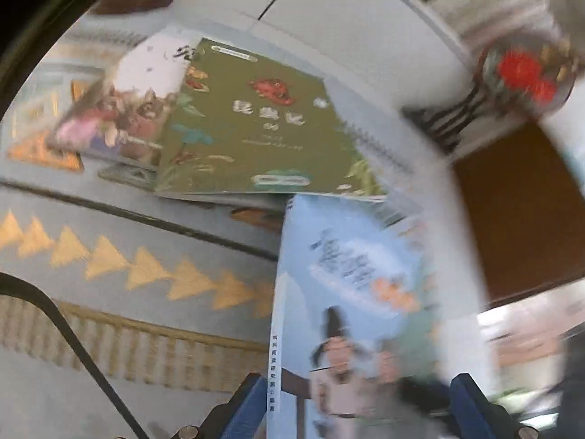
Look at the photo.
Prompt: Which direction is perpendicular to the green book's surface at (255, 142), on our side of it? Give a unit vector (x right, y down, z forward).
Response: x=0.45, y=-0.49, z=-0.75

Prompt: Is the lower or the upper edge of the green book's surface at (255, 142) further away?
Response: upper

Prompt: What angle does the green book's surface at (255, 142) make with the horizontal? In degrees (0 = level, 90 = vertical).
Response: 4 deg

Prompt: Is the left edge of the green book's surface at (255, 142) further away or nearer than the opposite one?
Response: nearer

